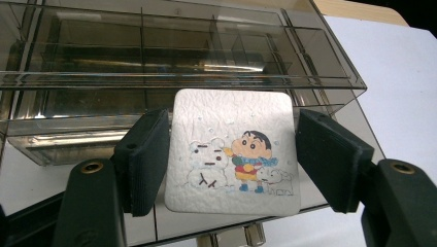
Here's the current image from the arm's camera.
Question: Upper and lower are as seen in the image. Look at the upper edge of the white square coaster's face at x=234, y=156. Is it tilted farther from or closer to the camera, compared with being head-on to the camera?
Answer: Farther

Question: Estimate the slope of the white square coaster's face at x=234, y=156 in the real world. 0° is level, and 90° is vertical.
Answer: 16 degrees

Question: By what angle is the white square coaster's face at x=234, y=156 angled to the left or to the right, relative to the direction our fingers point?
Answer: 4 degrees right

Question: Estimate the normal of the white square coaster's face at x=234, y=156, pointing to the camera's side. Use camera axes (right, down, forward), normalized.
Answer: x=0.06, y=-0.29, z=-0.96

